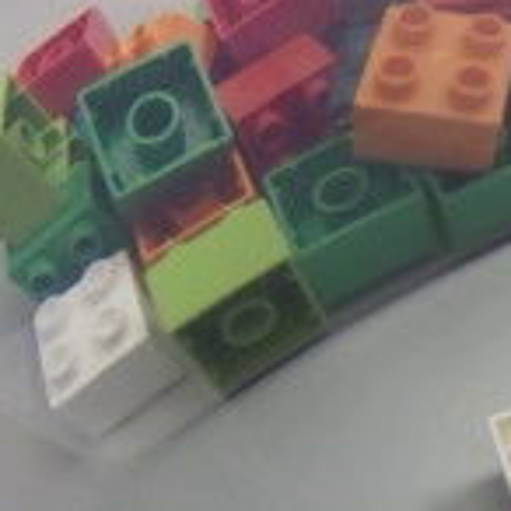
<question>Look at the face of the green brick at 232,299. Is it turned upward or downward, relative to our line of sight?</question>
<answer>down</answer>
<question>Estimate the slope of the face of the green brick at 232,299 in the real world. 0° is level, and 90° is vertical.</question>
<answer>89°</answer>
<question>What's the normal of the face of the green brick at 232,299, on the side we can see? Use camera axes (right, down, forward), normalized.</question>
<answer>(0.29, 0.65, -0.71)</answer>
